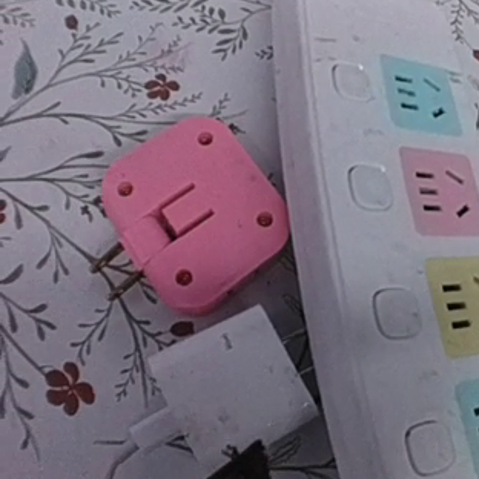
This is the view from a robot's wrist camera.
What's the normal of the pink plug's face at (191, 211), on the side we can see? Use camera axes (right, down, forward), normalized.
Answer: (0.00, -0.33, -0.94)
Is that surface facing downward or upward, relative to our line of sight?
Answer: Up.
